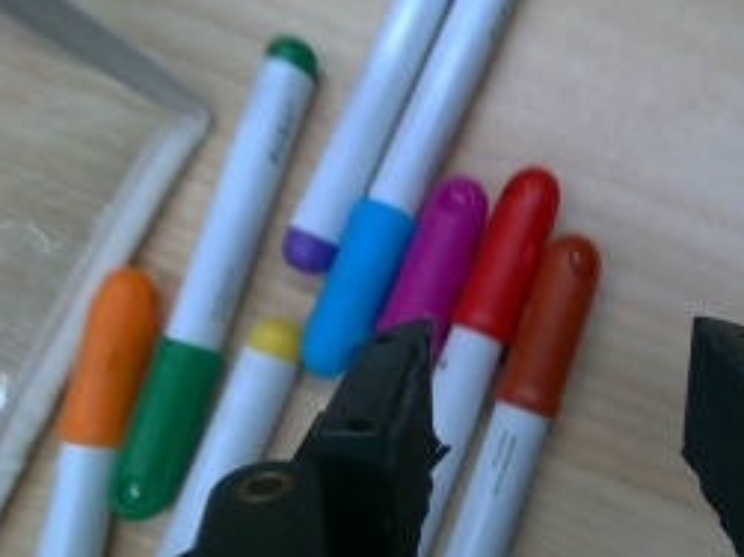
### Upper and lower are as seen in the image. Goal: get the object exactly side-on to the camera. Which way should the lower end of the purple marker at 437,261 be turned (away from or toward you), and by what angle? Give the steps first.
Ends: lower 403,342; upper 471,179
Axis, upper to lower (right, down, forward): (-0.39, 0.92, -0.09)
Result: turn it 9 degrees away from me

